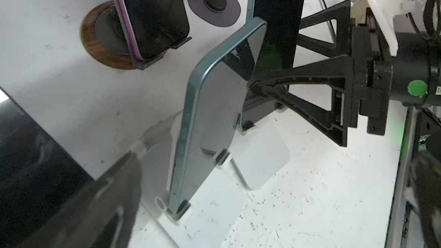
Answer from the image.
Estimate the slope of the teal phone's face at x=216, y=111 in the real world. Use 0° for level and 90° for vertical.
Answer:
76 degrees.
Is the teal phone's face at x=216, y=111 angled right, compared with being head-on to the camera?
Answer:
Yes.
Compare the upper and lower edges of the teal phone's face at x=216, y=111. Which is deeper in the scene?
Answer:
The lower edge.
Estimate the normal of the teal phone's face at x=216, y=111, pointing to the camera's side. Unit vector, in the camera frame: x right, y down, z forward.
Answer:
(0.78, 0.57, -0.25)
